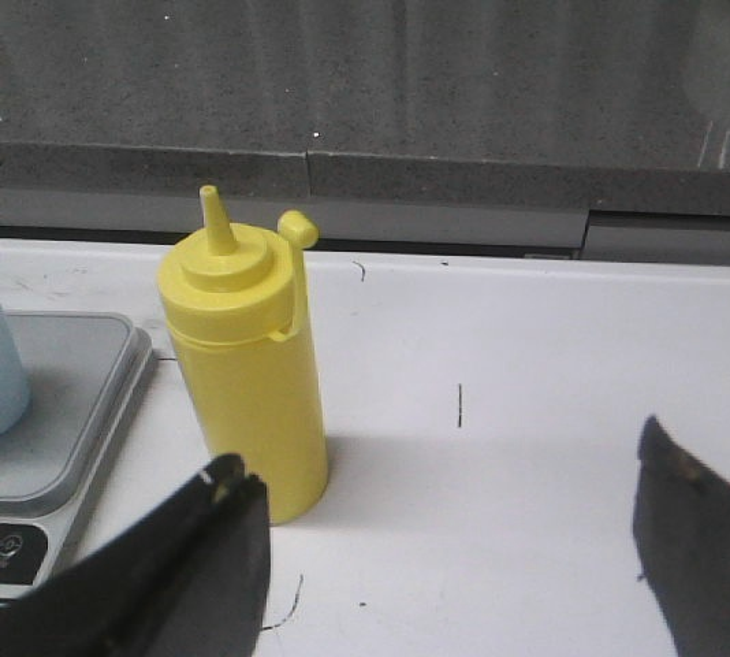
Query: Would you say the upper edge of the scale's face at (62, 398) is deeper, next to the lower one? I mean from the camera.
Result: yes
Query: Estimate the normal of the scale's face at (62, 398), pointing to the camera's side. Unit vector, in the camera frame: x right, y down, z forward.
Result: [-0.03, -0.72, -0.69]
